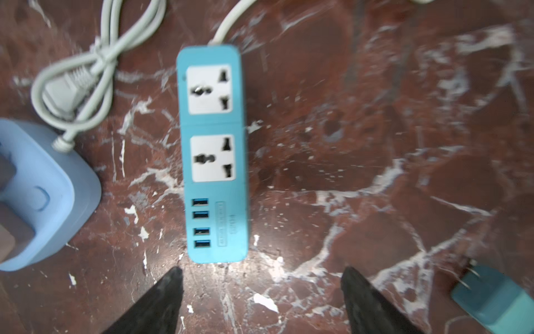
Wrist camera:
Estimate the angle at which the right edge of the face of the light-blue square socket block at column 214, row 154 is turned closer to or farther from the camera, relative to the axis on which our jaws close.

1° closer to the camera

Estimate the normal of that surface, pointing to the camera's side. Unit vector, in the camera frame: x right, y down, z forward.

(0.03, 0.03, -1.00)

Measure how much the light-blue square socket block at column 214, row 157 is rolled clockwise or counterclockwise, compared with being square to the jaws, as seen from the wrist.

3° counterclockwise

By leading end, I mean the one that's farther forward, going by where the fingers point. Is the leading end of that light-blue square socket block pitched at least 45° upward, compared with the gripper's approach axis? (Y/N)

Y

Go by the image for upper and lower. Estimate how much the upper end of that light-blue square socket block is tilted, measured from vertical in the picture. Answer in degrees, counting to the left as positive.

3

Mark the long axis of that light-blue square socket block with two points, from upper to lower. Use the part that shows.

column 209, row 43 and column 219, row 264

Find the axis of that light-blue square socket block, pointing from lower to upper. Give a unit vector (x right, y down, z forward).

(-0.04, -1.00, -0.04)

